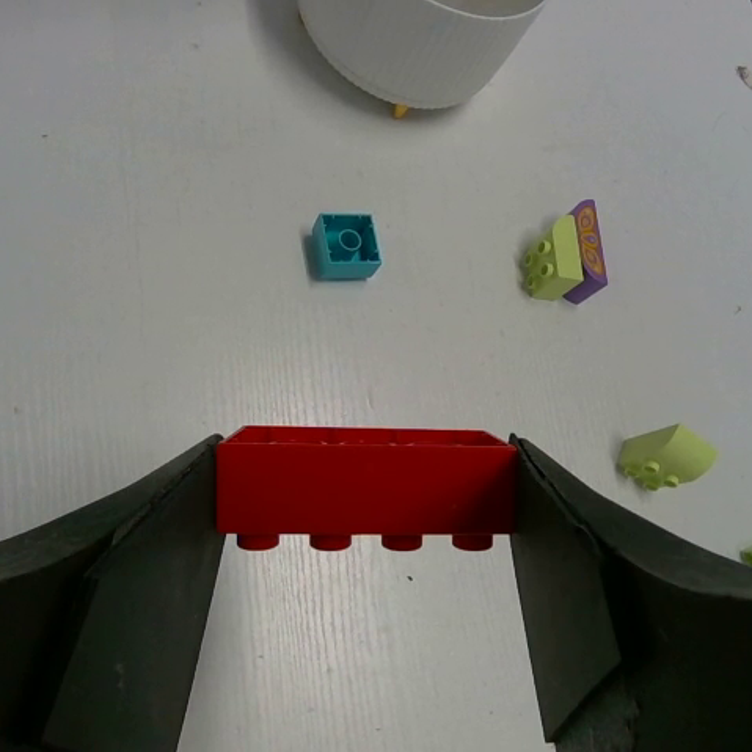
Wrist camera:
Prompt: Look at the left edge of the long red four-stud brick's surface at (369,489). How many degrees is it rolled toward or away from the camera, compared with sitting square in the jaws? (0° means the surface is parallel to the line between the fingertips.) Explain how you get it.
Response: Normal (right, down, forward): [0.03, -0.03, -1.00]
Line between the fingertips: [1.00, 0.01, -0.03]
Result: 3 deg toward

